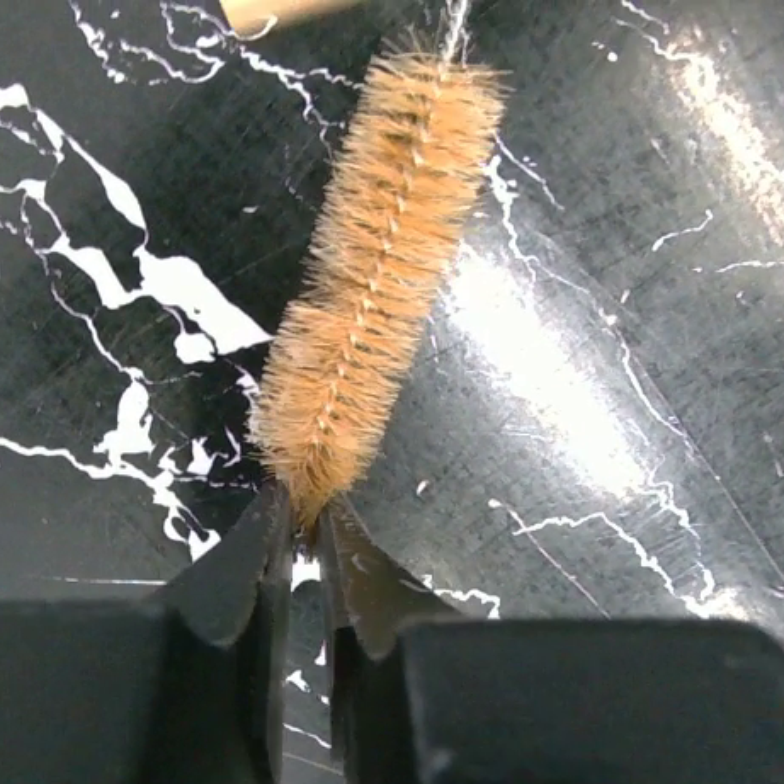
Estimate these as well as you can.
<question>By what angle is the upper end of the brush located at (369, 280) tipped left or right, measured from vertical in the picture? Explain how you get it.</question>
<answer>Ends: upper (471, 2); lower (282, 518)
Result: 20 degrees right.</answer>
